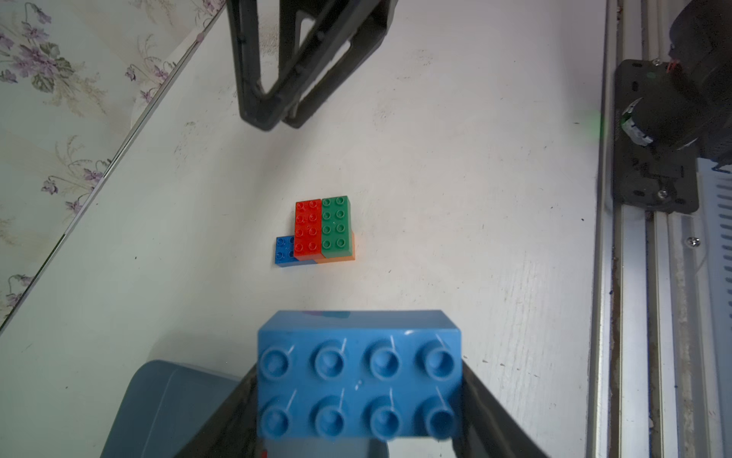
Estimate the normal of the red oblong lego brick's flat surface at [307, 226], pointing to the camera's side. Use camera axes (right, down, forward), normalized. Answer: [-0.13, -0.31, -0.94]
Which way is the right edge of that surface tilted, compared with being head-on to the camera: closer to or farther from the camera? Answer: closer to the camera
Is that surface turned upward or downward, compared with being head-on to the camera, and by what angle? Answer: 20° upward
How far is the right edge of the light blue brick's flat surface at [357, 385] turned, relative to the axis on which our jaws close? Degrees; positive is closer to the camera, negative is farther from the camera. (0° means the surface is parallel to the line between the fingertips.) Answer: -1
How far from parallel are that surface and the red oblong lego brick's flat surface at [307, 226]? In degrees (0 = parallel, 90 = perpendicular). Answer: 21°
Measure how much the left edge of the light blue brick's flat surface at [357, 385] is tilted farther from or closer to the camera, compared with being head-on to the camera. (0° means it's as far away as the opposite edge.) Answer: 0°
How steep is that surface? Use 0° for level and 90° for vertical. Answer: 24°
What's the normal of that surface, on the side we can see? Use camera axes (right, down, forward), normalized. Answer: [0.02, 0.02, -1.00]
